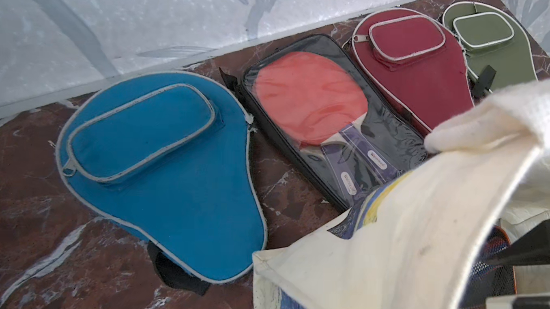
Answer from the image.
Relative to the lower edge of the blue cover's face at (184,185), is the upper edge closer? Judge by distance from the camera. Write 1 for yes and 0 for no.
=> 0
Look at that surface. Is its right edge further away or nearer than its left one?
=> nearer
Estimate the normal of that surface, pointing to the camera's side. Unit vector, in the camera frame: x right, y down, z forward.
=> x=-0.18, y=-0.39, z=-0.90
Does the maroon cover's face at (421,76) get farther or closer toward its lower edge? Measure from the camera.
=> closer
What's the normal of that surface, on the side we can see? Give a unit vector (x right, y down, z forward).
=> x=-0.22, y=-0.40, z=-0.89
